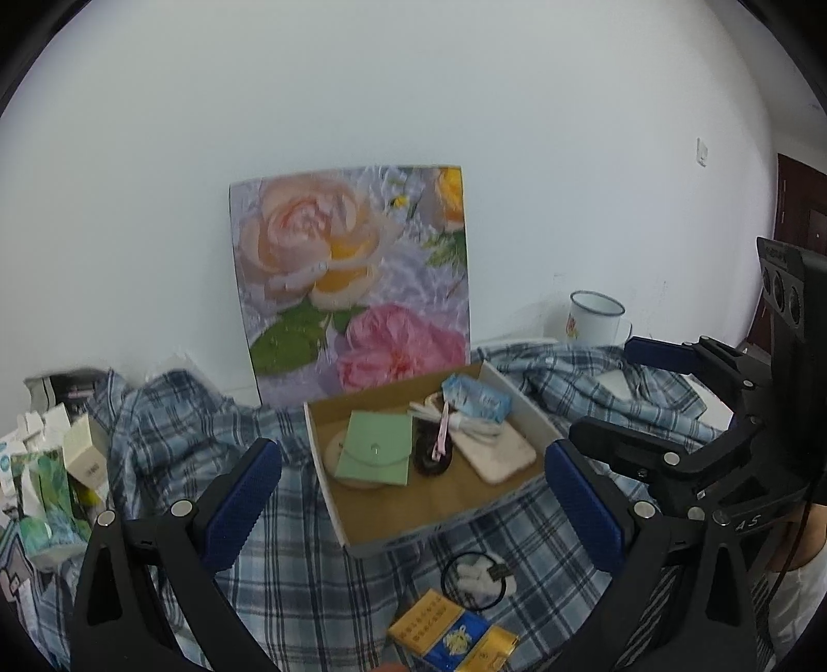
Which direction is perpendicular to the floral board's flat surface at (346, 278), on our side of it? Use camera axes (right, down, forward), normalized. x=0.28, y=0.23, z=-0.93
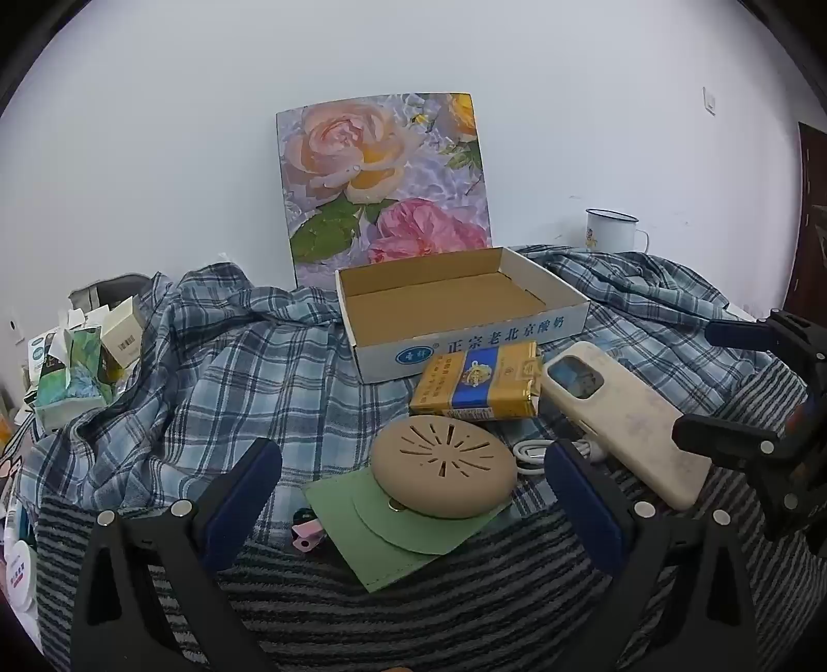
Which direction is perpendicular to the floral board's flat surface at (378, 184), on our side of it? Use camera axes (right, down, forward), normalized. x=0.17, y=0.27, z=-0.95
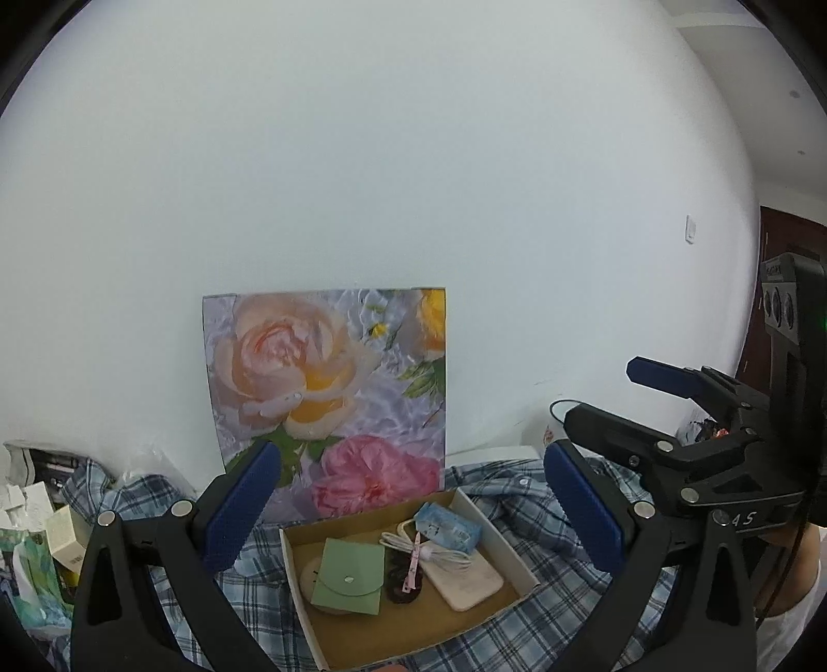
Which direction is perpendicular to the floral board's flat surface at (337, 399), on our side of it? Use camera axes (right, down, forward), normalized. x=0.33, y=0.07, z=-0.94
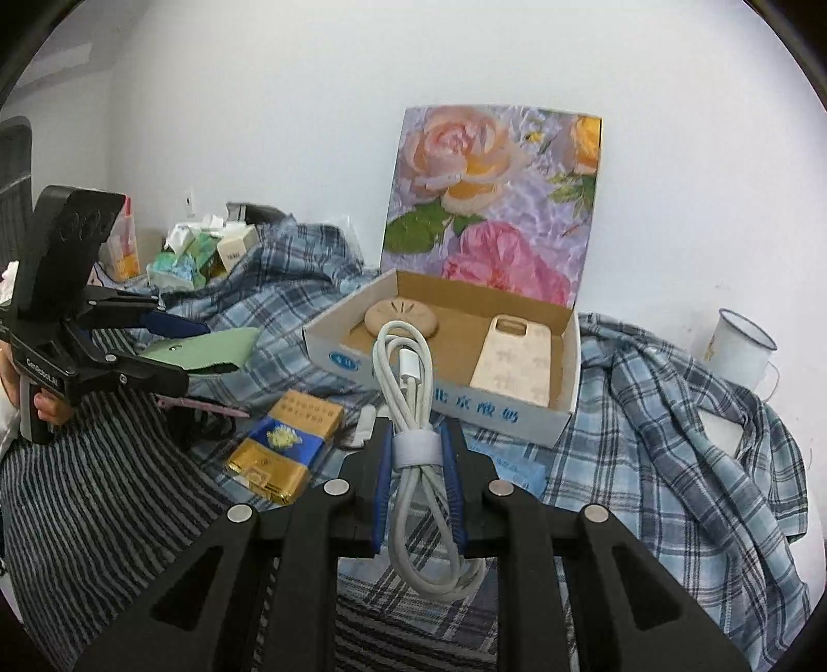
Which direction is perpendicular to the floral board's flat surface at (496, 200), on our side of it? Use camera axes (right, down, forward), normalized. x=-0.50, y=0.19, z=-0.85
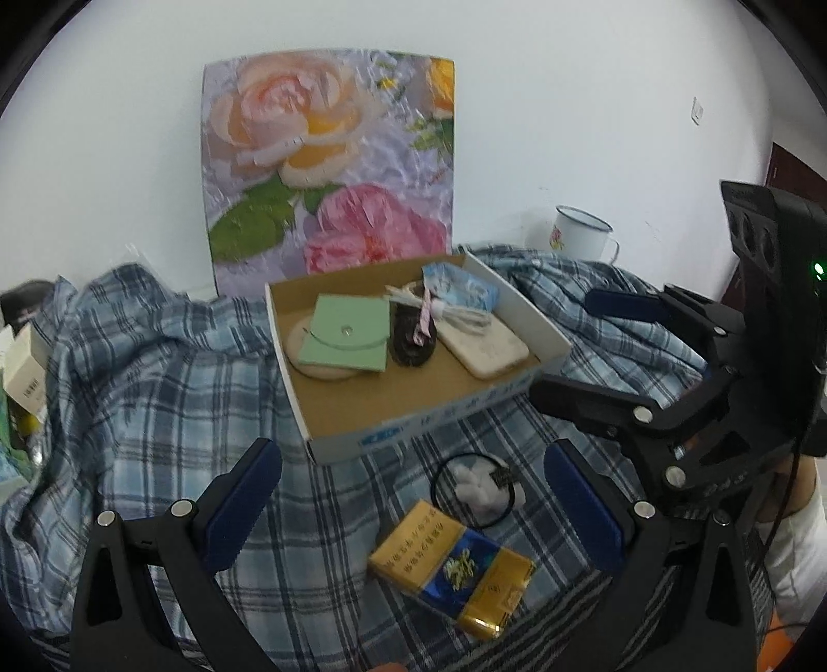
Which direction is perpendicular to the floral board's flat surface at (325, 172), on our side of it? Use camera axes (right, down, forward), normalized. x=0.38, y=0.42, z=-0.83
